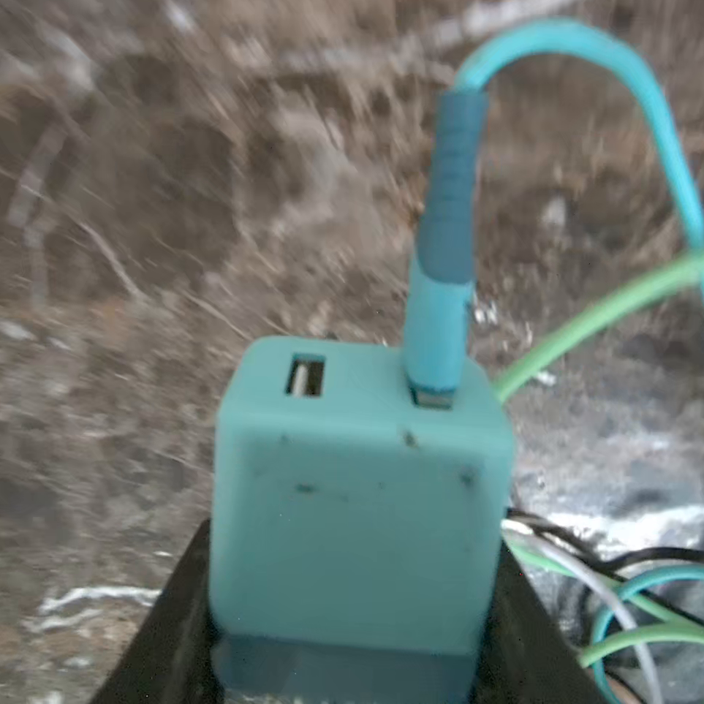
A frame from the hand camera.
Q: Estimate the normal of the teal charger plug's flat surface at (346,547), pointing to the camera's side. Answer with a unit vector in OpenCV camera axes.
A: [0.00, 0.37, -0.93]
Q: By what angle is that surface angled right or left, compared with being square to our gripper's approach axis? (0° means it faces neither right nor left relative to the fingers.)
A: 2 degrees left.
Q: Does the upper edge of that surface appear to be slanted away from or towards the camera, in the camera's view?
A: Towards the camera.
